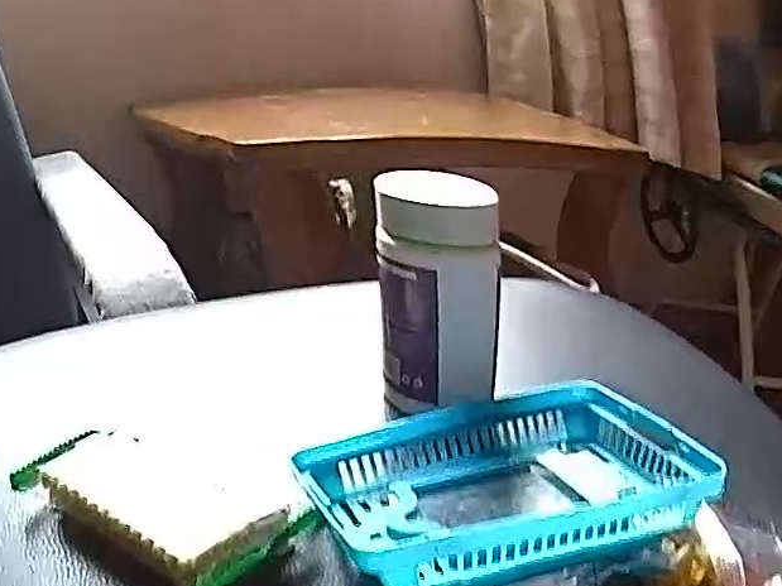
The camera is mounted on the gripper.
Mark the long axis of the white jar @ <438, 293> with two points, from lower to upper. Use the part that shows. <437, 416> and <431, 170>
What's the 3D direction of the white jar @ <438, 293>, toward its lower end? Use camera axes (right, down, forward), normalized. x=-0.01, y=0.95, z=0.32
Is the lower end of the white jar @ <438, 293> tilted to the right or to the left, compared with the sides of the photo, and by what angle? Right by 1 deg.
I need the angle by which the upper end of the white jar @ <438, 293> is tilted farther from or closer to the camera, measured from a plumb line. Farther by 2 deg.
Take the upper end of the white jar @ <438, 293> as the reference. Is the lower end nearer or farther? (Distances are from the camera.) Farther.
